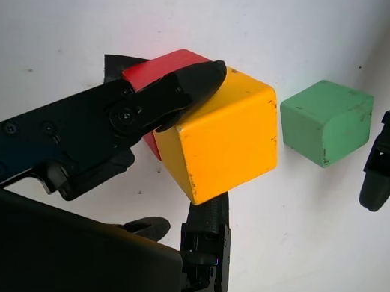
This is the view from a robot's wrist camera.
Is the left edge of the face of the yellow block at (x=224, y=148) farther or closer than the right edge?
Closer.
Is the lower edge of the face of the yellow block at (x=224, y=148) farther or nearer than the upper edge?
Farther.
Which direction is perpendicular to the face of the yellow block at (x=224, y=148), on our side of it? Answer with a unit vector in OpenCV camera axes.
x=0.45, y=0.42, z=-0.79
